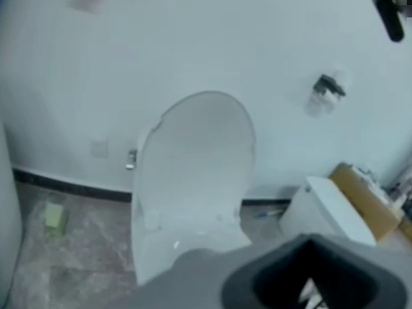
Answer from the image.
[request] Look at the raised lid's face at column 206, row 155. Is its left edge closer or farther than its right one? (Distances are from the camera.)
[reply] Closer.
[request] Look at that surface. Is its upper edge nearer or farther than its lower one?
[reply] Nearer.
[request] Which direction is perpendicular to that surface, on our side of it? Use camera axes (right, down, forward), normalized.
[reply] [0.16, 0.42, -0.89]
